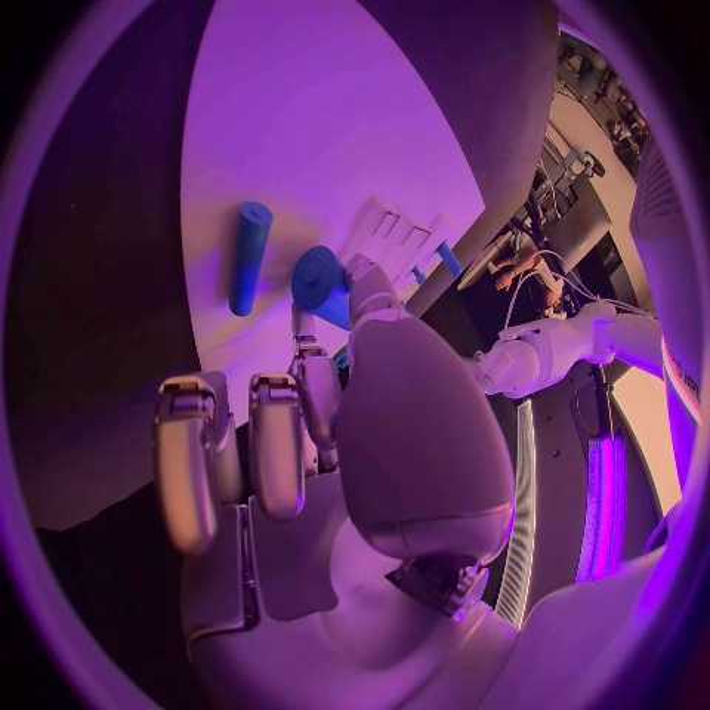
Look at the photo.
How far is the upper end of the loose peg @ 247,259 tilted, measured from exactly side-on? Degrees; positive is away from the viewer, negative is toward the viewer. -39
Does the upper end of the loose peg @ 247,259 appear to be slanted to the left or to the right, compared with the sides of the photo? Right.
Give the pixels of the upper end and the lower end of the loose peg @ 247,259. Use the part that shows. 258,203 and 239,316
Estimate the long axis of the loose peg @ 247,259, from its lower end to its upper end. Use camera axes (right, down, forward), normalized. (0.51, -0.53, -0.68)
